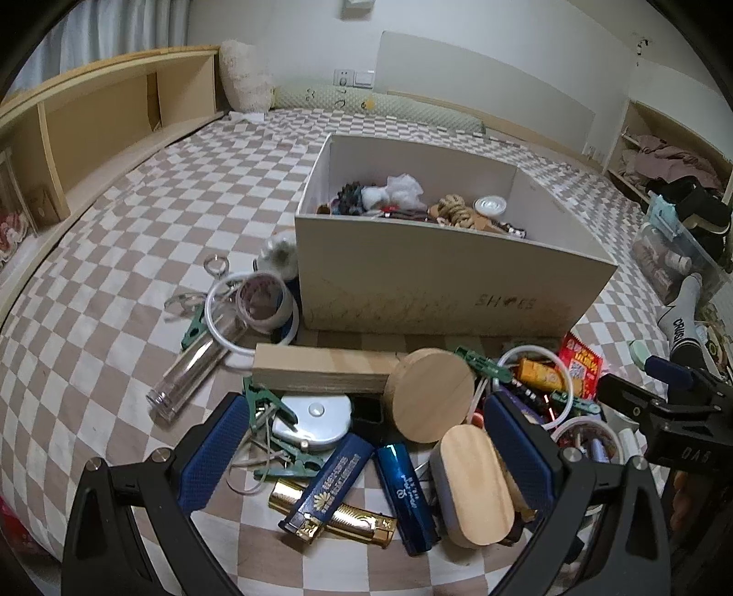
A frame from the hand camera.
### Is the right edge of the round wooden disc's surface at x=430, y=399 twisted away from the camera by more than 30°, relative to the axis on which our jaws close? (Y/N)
N

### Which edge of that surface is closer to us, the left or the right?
Left.

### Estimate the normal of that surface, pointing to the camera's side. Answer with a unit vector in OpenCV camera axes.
[0.29, -0.07, -0.95]

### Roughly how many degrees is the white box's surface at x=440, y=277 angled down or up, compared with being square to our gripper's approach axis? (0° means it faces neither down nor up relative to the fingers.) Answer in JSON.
{"direction": "down", "degrees": 33}

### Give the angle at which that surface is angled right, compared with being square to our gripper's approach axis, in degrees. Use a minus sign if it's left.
1

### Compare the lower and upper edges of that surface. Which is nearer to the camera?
Upper.

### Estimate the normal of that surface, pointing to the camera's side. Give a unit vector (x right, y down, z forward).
[0.03, 0.71, -0.70]

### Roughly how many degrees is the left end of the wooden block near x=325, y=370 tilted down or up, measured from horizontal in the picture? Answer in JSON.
{"direction": "up", "degrees": 3}

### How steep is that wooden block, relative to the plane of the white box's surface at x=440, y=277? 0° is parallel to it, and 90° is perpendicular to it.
4°.

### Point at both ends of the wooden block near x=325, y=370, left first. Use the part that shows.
x=252, y=365 and x=398, y=373

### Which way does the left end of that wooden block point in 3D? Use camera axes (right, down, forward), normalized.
[-0.97, -0.09, -0.24]

